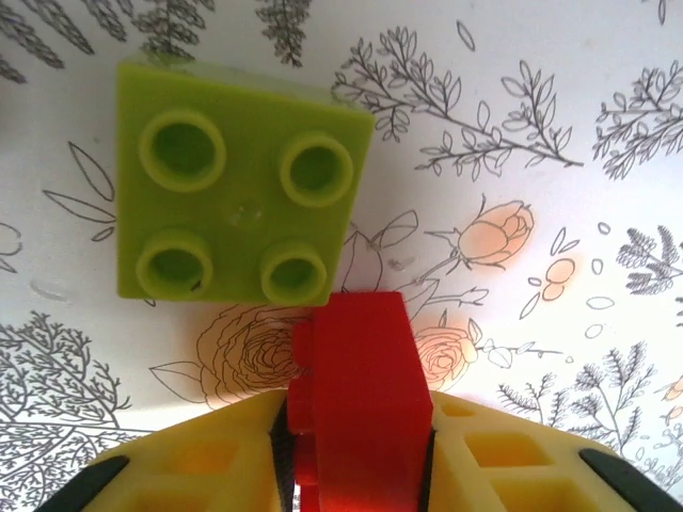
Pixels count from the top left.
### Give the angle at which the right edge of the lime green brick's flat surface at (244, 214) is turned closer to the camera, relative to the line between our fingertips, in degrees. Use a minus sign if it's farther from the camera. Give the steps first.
Normal (right, down, forward): (0.27, 0.43, -0.86)
Line between the fingertips: (1.00, -0.02, -0.02)
Result: -17

